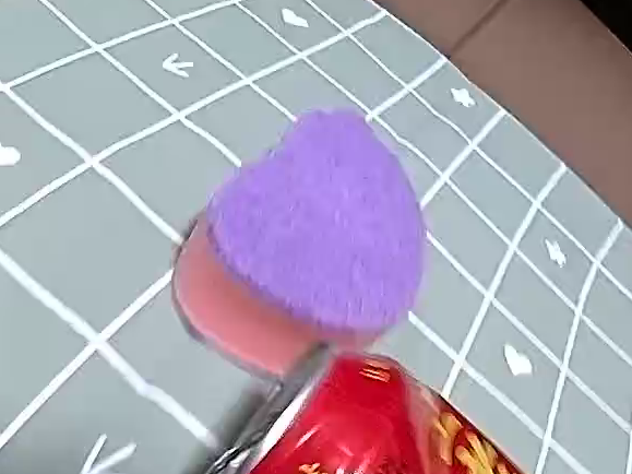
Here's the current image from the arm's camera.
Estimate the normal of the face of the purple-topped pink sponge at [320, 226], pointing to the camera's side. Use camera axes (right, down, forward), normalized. (0.48, -0.61, -0.63)
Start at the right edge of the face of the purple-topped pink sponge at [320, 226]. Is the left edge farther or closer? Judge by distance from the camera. Closer.
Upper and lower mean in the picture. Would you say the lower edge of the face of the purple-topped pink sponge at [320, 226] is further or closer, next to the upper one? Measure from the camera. Closer.
